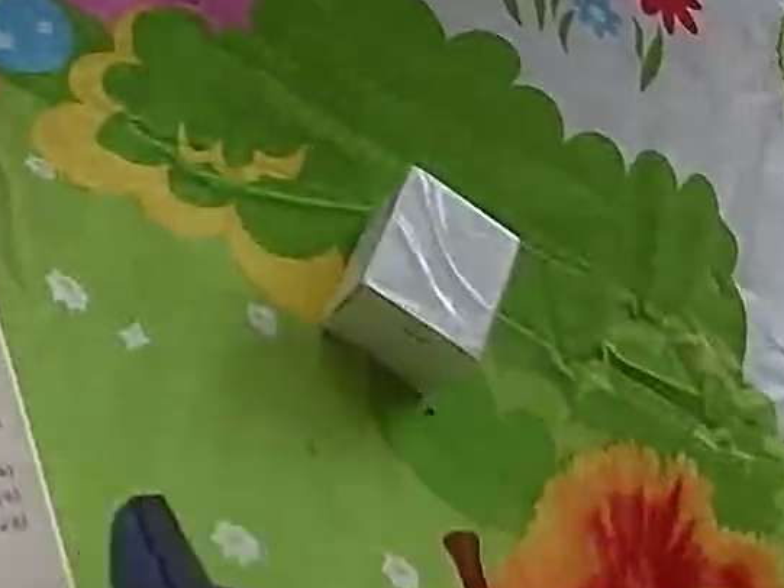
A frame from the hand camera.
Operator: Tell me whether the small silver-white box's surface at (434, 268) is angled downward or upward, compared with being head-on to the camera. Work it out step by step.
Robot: Normal (right, down, forward): (0.39, -0.38, -0.84)
Result: Upward.
